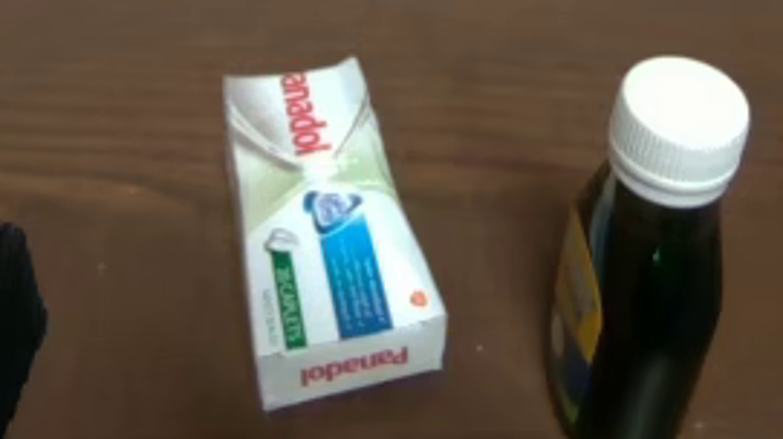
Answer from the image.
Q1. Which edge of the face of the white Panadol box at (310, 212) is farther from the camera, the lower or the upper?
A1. Upper.

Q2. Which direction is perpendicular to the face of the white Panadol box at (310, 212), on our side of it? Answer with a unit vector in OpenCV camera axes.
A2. [-0.05, -0.65, -0.76]

